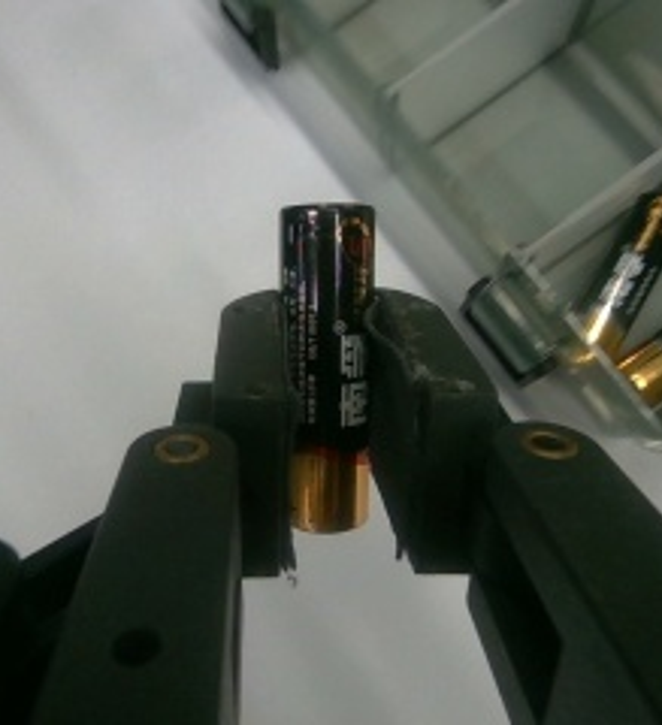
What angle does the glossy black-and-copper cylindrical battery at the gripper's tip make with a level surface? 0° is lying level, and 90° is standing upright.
18°
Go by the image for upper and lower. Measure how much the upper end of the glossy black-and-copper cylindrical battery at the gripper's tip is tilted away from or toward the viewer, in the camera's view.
11° toward
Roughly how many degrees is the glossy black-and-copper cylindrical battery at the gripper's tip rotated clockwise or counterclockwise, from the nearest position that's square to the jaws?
2° CCW
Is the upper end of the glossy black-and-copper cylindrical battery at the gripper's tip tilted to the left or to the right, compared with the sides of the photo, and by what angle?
1° left
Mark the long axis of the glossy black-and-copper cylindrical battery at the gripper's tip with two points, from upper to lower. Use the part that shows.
326,204 and 330,530
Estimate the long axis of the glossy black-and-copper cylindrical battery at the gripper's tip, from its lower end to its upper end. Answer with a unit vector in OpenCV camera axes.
[-0.01, -0.99, -0.17]
